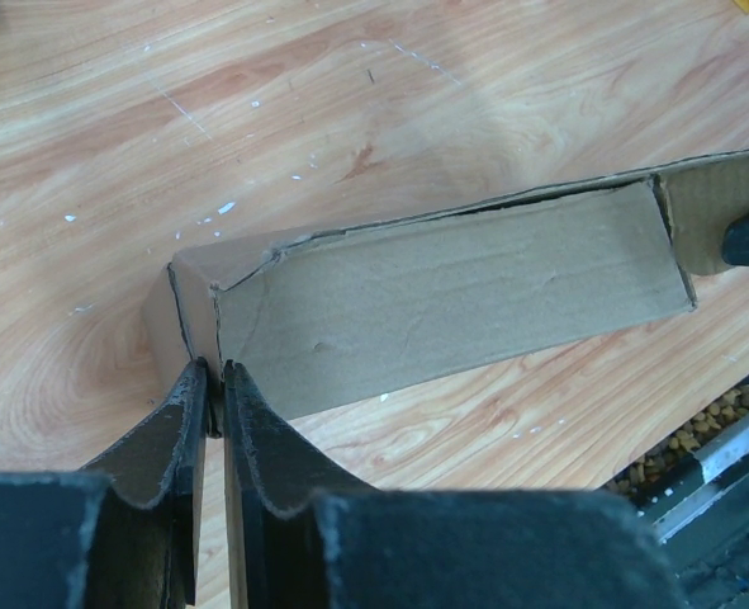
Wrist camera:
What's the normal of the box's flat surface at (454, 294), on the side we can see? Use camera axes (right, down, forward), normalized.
x=0.45, y=-0.11, z=-0.89
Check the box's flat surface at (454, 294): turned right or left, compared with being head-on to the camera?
Right
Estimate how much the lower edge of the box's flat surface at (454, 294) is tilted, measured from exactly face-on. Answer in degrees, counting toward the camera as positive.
9
